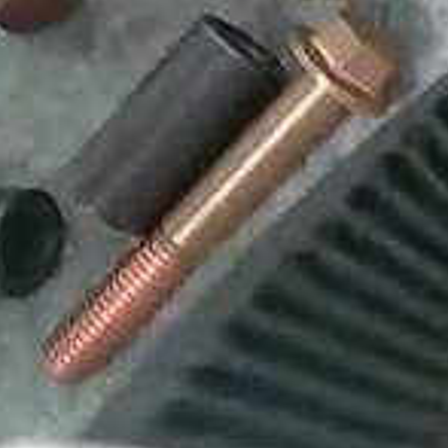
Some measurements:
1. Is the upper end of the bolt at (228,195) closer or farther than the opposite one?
closer
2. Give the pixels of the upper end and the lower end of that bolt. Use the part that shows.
(382,34) and (54,377)
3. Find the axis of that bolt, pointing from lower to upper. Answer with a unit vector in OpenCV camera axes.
[0.62, -0.68, -0.39]
